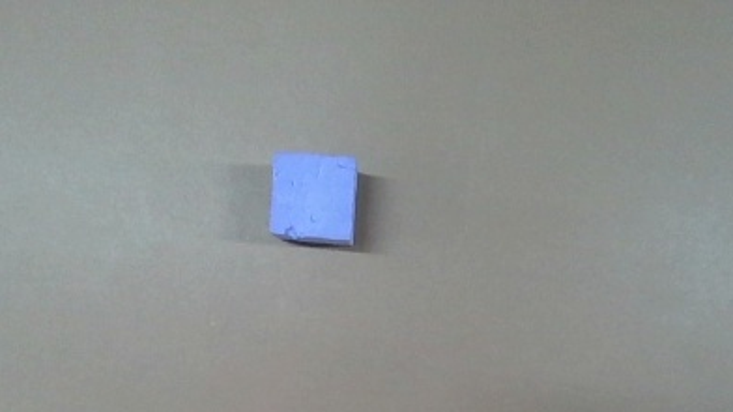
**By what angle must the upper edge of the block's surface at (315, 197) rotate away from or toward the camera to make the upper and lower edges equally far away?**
Turn it toward the camera by 7°

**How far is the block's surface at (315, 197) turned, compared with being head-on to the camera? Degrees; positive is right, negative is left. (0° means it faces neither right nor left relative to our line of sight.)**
-4

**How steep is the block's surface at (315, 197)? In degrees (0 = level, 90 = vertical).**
1°

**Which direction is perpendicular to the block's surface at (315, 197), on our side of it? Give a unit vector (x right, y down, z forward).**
[0.00, -0.11, -0.99]

